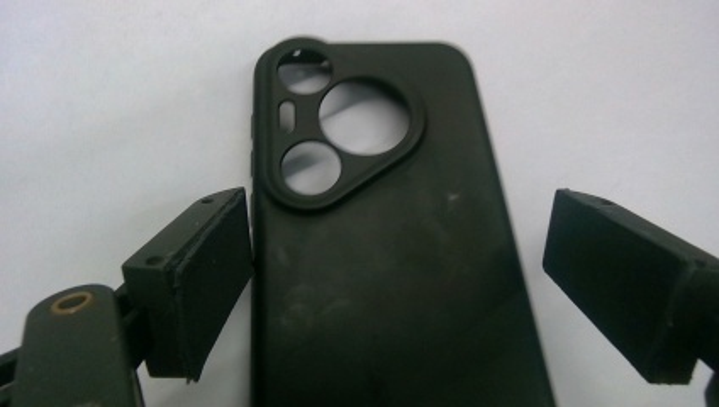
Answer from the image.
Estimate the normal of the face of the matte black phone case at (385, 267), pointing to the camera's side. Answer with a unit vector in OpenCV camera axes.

(0.04, -0.34, -0.94)

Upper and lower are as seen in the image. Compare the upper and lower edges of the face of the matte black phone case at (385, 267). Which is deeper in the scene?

Upper.

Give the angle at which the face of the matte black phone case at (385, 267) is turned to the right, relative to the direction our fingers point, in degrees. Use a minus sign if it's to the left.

3

